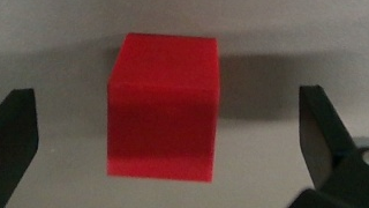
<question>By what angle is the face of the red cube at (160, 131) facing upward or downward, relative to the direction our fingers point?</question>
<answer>5 degrees down</answer>
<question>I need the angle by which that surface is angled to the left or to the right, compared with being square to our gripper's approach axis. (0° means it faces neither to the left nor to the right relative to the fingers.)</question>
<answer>2 degrees left</answer>
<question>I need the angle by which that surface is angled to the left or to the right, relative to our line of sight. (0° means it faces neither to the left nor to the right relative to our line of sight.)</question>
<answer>7 degrees left</answer>
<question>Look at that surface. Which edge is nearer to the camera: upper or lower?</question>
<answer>upper</answer>
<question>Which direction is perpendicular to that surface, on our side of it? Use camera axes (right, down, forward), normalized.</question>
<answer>x=-0.05, y=0.54, z=-0.84</answer>
